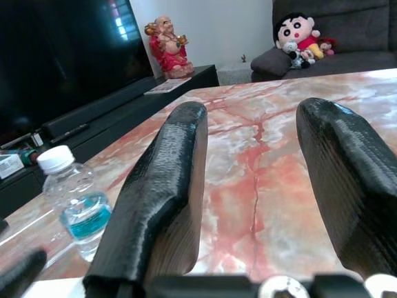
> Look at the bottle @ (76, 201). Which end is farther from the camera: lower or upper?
Lower
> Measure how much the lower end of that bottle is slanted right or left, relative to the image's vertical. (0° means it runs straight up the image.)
23 deg right
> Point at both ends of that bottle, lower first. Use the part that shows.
(100, 255) and (53, 147)
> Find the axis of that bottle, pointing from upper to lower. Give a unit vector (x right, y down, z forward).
[0.29, 0.92, 0.26]
